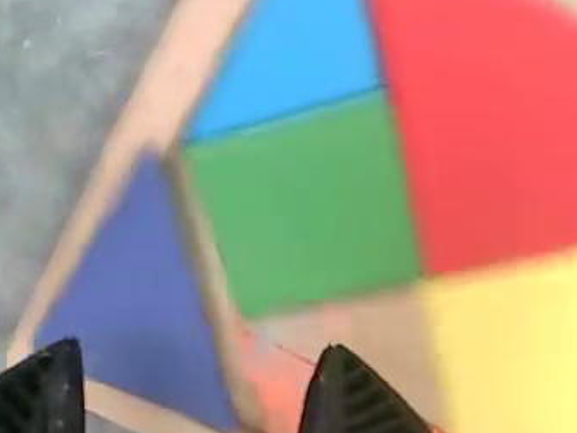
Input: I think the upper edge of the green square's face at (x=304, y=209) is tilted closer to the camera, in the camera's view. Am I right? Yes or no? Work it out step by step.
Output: Normal (right, down, forward): x=0.11, y=0.45, z=-0.89
Result: yes
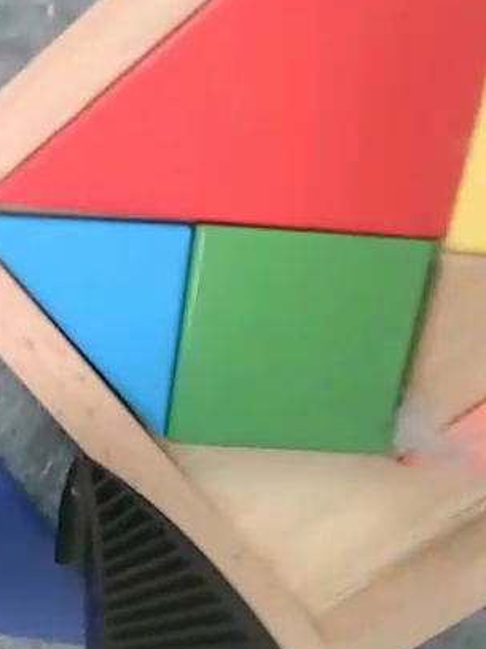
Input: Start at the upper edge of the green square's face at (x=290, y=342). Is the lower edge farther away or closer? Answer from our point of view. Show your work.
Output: Normal (right, down, forward): x=0.34, y=0.24, z=-0.91
Result: farther away
